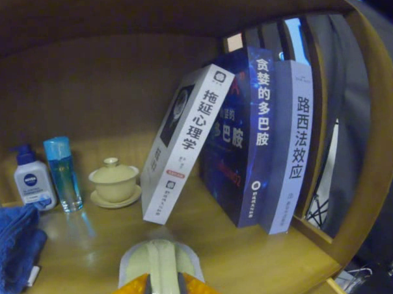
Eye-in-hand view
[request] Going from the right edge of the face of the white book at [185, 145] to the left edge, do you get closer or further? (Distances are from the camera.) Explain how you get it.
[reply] Normal (right, down, forward): [0.24, 0.14, -0.96]
Result: closer
